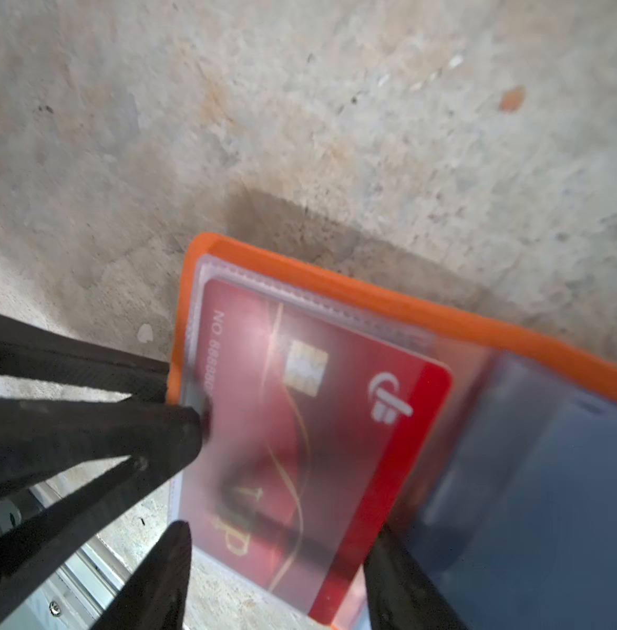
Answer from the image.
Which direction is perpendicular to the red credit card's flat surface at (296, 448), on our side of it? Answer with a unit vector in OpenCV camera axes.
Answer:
(-0.31, 0.28, -0.91)
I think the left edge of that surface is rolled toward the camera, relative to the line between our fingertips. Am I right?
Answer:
no
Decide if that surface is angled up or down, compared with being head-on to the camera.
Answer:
down
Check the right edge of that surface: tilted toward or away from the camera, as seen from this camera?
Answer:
toward the camera
